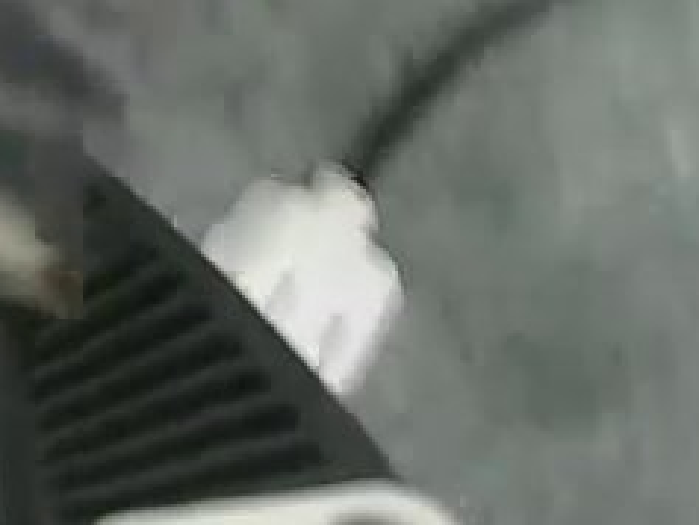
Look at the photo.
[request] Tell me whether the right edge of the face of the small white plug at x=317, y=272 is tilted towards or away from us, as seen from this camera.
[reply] away
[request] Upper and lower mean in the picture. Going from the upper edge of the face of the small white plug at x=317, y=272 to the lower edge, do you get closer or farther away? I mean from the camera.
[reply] farther away
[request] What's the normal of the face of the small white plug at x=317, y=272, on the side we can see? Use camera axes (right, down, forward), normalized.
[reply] (0.37, 0.30, -0.88)
